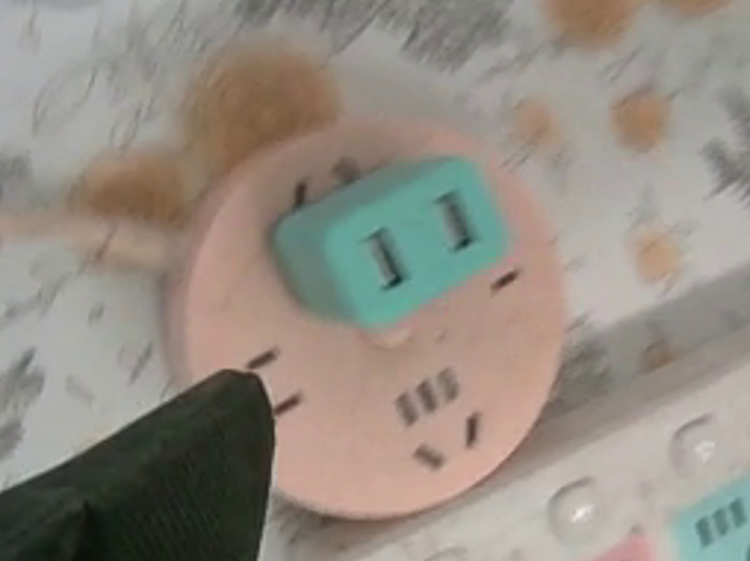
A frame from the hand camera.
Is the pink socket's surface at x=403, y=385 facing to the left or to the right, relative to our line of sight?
To the right.
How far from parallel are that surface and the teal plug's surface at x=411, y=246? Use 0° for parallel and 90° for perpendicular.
3°.
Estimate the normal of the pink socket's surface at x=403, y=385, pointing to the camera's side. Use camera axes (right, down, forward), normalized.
x=0.33, y=0.03, z=-0.95
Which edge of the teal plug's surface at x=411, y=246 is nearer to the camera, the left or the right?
The left edge.
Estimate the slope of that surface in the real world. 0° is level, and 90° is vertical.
3°.
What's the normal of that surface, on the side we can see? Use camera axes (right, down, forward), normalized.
x=0.34, y=0.08, z=-0.94
